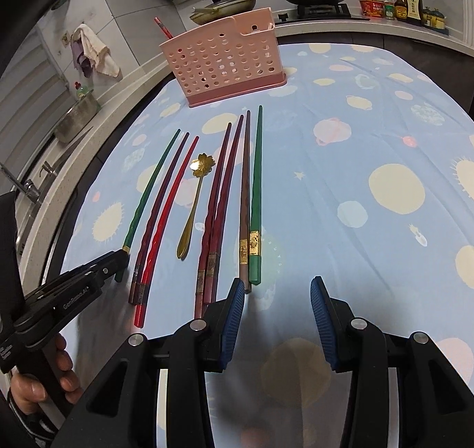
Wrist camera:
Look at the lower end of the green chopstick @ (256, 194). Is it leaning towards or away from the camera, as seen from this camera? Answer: towards
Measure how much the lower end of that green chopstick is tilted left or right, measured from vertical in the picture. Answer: left by 2 degrees
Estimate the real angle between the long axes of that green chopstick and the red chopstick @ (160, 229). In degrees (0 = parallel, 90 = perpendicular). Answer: 5 degrees
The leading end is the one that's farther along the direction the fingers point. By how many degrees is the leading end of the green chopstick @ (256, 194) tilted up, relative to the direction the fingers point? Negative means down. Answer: 45
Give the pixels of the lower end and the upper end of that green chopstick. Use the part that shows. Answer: (254, 284) and (260, 105)
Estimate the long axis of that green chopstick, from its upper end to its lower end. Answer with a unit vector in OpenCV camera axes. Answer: [-0.06, 0.85, -0.52]
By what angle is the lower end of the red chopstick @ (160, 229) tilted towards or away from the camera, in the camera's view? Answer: towards by 28 degrees
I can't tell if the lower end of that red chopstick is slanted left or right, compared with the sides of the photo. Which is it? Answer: left
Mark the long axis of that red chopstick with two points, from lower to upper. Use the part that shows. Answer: (138, 327) and (198, 136)
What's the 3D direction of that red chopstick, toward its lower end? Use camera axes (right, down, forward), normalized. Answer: [-0.14, 0.86, -0.48]
